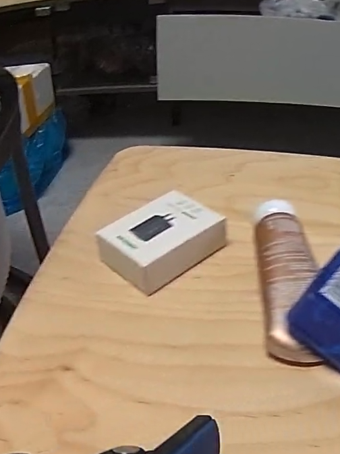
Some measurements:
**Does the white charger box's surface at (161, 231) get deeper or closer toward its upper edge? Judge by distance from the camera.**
Deeper.

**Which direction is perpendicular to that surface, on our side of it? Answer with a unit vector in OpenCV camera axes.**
[-0.09, -0.81, -0.58]

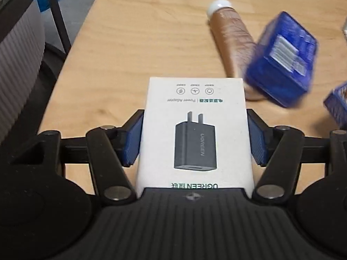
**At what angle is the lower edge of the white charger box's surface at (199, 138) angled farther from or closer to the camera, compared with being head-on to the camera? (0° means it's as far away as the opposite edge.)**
27° closer.

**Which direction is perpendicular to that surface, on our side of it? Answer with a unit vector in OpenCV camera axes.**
[-0.06, -0.49, -0.87]

